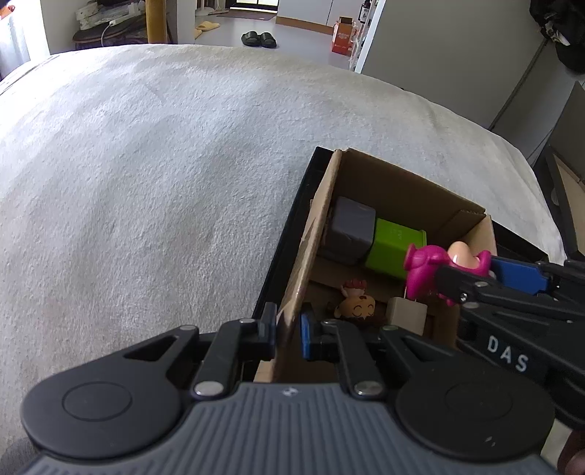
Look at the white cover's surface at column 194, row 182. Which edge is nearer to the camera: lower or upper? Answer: lower
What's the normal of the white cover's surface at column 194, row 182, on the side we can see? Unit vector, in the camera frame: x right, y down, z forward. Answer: x=0.17, y=-0.53, z=-0.83
